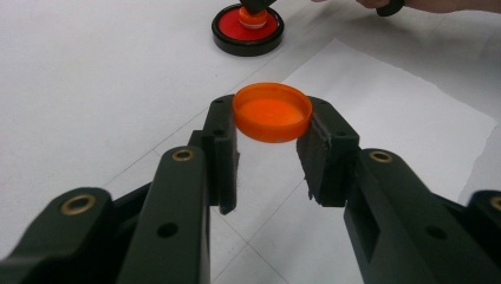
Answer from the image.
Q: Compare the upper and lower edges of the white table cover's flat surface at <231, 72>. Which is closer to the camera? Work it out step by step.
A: Normal (right, down, forward): [0.00, -0.55, -0.84]
Result: the lower edge
